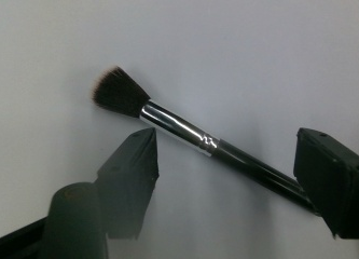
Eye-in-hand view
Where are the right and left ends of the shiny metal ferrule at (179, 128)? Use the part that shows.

(216, 148) and (142, 108)

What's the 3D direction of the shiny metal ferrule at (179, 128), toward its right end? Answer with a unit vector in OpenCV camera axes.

(0.88, 0.47, -0.11)

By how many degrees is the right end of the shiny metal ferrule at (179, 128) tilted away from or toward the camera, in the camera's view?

Toward by 7 deg

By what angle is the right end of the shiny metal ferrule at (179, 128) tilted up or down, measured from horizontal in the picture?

Down by 28 deg

